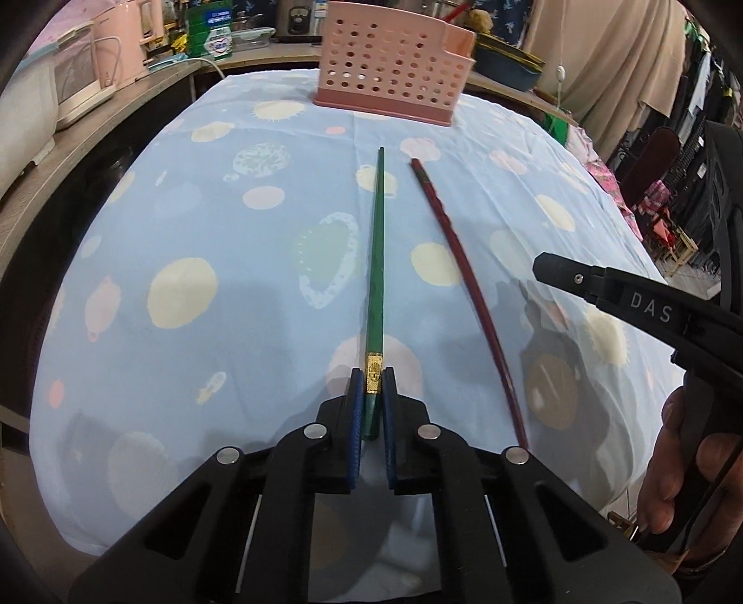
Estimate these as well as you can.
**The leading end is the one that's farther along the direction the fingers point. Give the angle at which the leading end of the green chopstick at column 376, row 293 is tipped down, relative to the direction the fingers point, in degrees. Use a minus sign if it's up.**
-41

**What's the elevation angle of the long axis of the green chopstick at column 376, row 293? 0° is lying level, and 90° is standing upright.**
1°

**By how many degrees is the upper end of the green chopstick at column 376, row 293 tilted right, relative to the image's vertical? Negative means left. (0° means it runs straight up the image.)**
2

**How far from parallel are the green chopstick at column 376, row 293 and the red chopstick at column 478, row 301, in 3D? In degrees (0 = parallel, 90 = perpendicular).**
13°

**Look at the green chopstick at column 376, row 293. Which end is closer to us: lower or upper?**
lower

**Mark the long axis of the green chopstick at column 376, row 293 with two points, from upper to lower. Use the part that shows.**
column 380, row 147 and column 371, row 440

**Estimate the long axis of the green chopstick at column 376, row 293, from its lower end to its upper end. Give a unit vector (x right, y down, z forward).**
[0.04, -0.84, 0.55]

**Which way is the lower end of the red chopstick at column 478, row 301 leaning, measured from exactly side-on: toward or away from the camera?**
toward

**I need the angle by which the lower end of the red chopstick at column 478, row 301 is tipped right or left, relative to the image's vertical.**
right by 21°

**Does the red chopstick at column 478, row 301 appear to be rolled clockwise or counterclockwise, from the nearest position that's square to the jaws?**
counterclockwise

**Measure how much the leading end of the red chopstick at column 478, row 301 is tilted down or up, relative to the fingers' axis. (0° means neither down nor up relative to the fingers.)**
up by 45°

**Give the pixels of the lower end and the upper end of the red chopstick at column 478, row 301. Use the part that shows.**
column 525, row 450 and column 412, row 159

